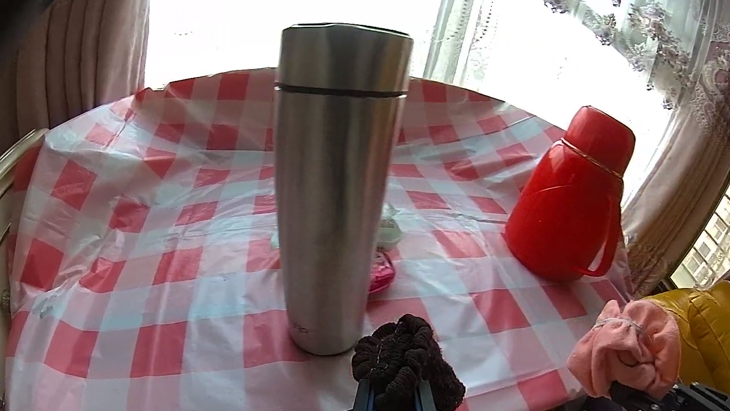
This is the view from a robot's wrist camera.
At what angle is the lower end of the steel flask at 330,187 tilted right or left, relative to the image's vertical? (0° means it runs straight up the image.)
left by 5°

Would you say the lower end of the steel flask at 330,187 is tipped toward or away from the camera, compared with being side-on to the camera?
away

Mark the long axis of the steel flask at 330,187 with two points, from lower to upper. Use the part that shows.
322,355 and 352,24

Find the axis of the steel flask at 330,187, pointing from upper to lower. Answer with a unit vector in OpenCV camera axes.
(-0.13, 0.86, 0.49)

